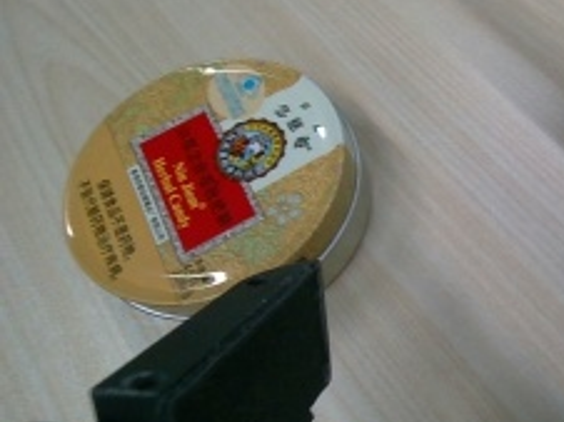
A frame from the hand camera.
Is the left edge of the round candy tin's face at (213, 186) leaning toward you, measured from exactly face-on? nope
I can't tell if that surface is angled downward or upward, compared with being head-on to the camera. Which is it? upward
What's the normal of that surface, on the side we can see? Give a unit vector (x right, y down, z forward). (-0.40, -0.42, -0.82)
